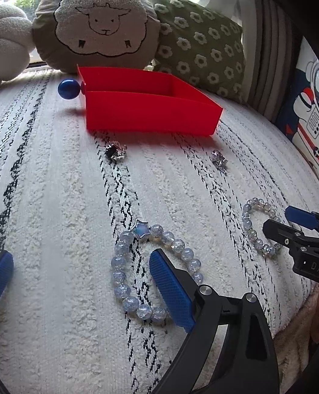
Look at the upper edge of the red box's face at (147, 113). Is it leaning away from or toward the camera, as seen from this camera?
Toward
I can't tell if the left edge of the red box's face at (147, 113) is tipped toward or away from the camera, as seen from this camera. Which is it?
Toward
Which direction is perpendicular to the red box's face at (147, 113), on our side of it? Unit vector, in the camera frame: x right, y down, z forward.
x=0.31, y=0.78, z=-0.54
